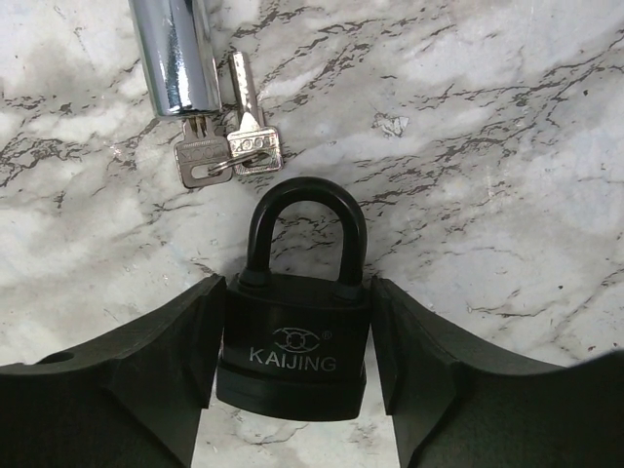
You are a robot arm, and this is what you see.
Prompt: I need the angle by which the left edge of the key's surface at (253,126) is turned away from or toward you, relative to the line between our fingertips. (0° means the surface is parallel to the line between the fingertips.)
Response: 0°.

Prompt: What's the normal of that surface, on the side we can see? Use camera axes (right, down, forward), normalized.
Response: (-0.01, 0.27, -0.96)

